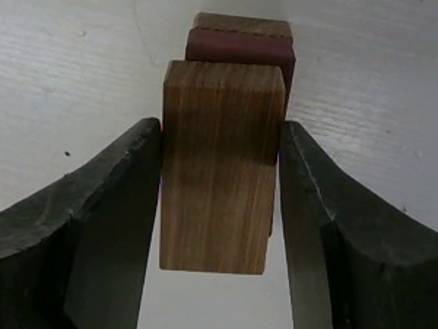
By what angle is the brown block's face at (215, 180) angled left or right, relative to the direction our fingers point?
1° left

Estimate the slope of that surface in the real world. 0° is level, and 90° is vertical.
4°

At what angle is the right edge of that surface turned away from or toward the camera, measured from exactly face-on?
5° toward

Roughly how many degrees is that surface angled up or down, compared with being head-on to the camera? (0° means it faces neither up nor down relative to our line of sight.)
31° down

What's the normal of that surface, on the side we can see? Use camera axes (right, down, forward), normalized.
(-0.06, 0.49, -0.87)

